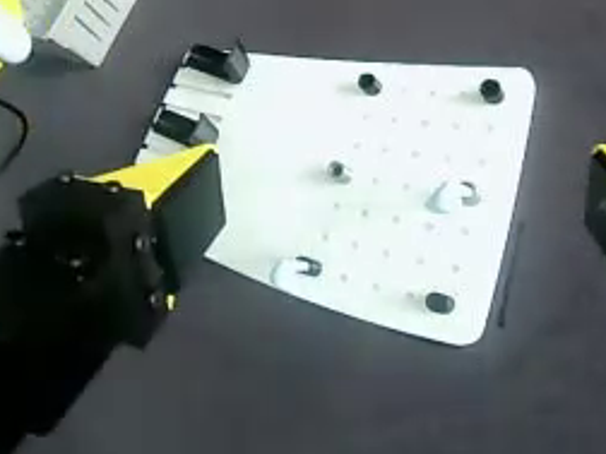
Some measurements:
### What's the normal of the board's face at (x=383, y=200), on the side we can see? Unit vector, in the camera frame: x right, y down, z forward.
x=-0.54, y=-0.25, z=-0.81

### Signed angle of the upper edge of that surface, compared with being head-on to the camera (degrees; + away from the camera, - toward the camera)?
18

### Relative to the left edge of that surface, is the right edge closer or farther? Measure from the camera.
Closer

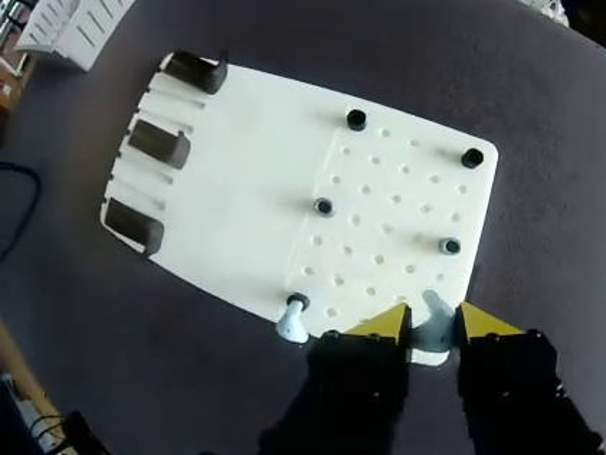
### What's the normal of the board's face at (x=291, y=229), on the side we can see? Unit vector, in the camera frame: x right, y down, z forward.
x=-0.20, y=-0.08, z=-0.98

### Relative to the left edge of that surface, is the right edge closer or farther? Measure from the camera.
Closer

